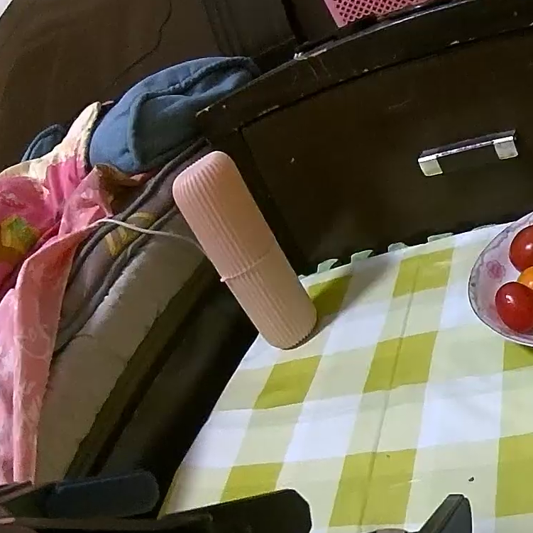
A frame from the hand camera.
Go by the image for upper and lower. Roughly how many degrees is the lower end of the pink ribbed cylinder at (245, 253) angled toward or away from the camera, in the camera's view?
20 degrees away.
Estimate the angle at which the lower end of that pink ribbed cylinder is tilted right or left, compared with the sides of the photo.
33 degrees right.
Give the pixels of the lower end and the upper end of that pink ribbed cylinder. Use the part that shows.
(303, 340) and (191, 164)
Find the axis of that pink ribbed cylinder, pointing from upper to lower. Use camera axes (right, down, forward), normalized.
[0.53, 0.77, 0.37]
